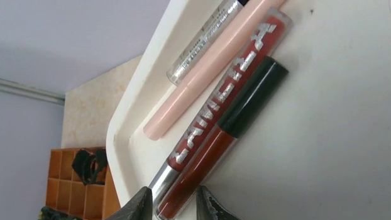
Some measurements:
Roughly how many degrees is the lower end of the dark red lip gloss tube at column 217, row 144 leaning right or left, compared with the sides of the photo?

38° left

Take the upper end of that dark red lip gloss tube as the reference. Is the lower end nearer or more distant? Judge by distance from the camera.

more distant

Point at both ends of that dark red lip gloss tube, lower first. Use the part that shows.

column 158, row 219 and column 280, row 64

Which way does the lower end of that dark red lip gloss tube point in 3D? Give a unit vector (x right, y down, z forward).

x=-0.57, y=0.80, z=0.20

